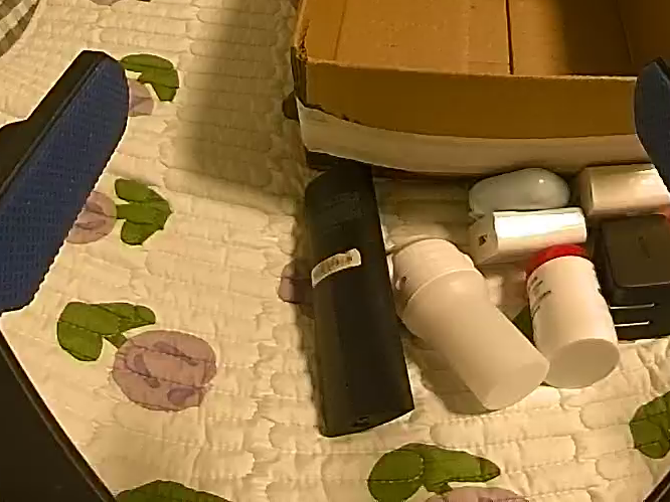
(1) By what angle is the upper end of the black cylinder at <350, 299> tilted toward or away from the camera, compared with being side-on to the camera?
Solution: 33 degrees away from the camera.
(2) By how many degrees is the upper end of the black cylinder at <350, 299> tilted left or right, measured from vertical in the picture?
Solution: 8 degrees left.
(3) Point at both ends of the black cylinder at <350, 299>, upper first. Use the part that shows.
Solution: <333, 161> and <370, 433>
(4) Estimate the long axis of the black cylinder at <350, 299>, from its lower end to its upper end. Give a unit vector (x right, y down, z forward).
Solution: (-0.08, -0.81, 0.58)
